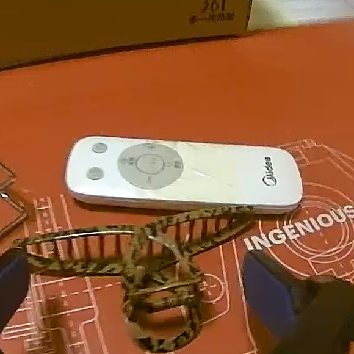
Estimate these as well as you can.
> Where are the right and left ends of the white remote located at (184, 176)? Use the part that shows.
(303, 181) and (64, 169)
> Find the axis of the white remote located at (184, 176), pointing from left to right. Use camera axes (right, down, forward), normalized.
x=1.00, y=0.05, z=0.06
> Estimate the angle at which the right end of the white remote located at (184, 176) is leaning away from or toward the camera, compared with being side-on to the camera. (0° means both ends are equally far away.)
5 deg away
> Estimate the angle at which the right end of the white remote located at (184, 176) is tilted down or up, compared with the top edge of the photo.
3 deg down
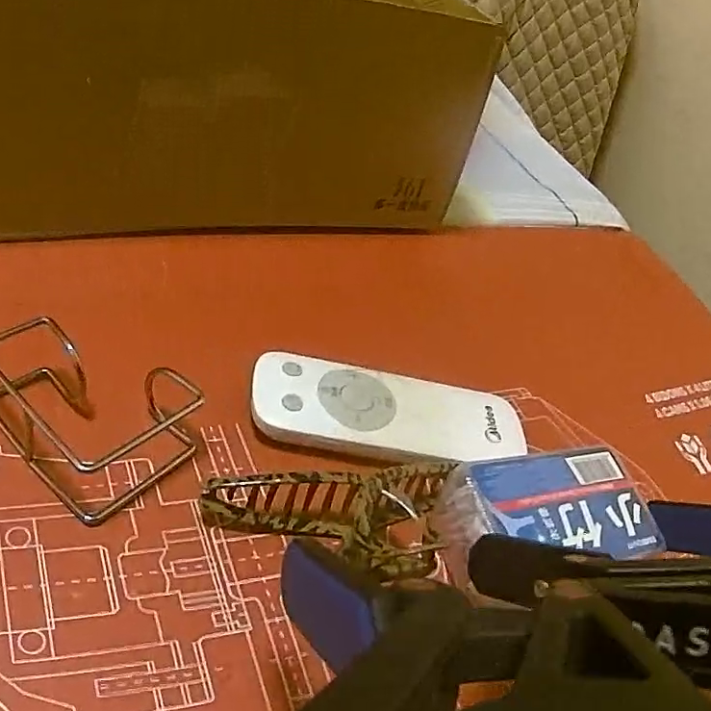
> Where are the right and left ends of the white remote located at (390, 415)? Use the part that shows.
(529, 437) and (249, 392)
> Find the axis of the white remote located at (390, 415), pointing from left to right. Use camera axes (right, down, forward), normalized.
x=0.95, y=0.16, z=0.27
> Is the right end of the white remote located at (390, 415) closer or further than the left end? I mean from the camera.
further
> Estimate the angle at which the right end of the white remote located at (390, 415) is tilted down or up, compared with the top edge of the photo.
9 deg down
